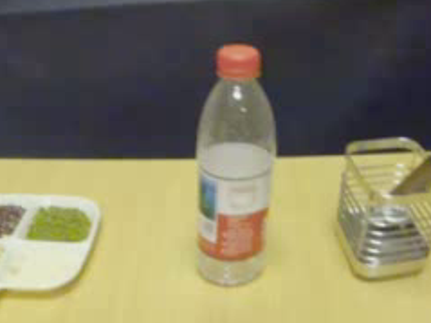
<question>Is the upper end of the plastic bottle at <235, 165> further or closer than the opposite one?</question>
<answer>closer</answer>
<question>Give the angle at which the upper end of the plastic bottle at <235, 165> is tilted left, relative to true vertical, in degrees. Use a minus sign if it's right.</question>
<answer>-3</answer>
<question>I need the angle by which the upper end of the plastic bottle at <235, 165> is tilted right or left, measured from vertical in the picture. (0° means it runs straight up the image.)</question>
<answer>right by 4°</answer>
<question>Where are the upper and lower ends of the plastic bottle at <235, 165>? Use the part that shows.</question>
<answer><241, 44> and <224, 285></answer>
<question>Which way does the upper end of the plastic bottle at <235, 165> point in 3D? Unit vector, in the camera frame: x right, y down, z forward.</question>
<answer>[0.04, -0.93, -0.37]</answer>
